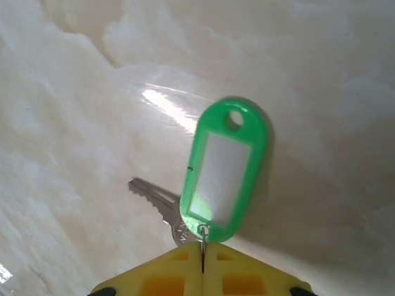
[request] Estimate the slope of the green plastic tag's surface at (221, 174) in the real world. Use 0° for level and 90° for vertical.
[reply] 3 degrees
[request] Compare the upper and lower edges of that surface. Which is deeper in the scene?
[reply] The lower edge
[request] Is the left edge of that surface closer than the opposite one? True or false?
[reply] False
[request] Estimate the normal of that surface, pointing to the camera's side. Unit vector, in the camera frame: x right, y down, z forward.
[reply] x=-0.44, y=0.31, z=-0.84
